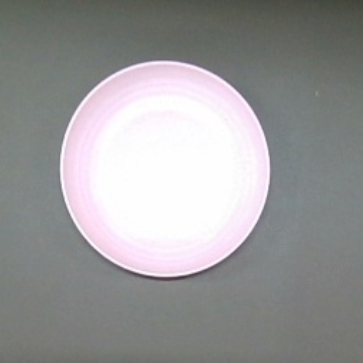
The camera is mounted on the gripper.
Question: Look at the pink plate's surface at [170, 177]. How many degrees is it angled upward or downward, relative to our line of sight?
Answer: 9° up.

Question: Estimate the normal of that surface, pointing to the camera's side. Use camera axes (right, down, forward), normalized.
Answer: [0.01, -0.15, -0.99]

